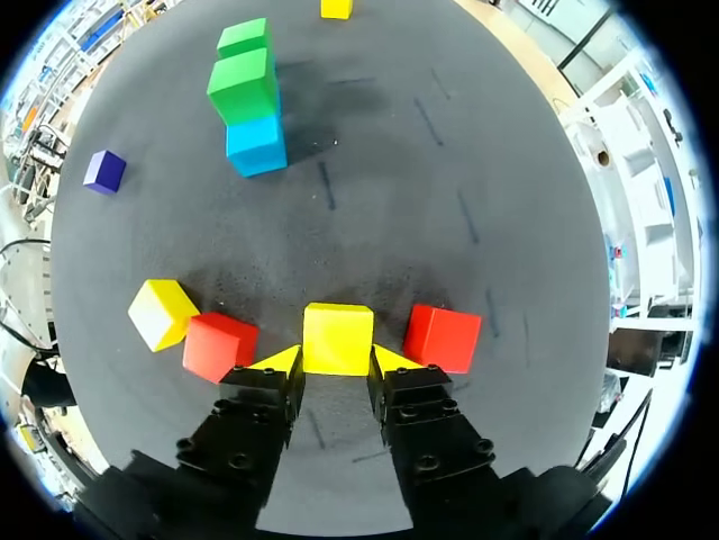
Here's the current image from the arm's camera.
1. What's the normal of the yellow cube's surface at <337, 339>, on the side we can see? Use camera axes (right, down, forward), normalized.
(0.10, -0.01, -0.99)
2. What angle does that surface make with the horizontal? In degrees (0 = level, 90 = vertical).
2 degrees
